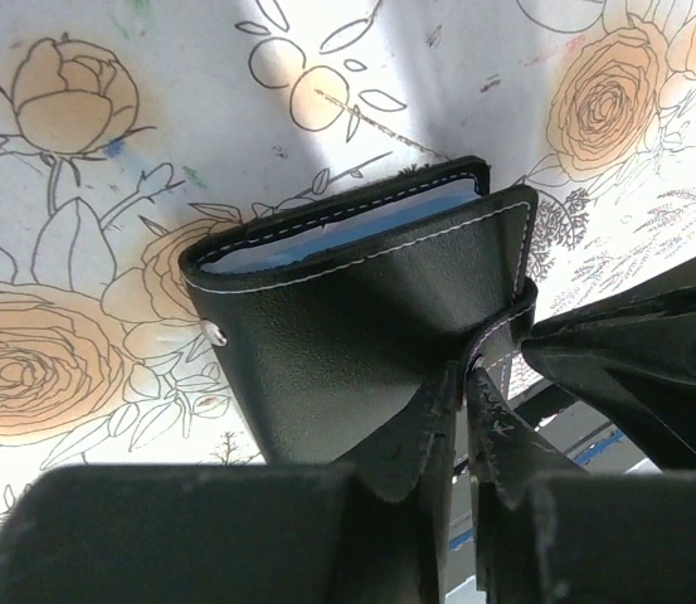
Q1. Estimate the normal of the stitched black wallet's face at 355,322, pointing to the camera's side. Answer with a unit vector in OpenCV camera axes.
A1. [0.35, 0.61, -0.71]

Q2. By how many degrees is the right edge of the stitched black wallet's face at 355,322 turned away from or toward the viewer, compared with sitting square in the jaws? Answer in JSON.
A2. {"direction": "away", "degrees": 30}

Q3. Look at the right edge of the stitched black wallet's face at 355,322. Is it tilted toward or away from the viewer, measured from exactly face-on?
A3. Away

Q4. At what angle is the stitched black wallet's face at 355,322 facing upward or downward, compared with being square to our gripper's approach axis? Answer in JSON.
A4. {"direction": "up", "degrees": 5}

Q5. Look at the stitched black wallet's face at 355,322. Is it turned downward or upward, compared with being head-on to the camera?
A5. Down

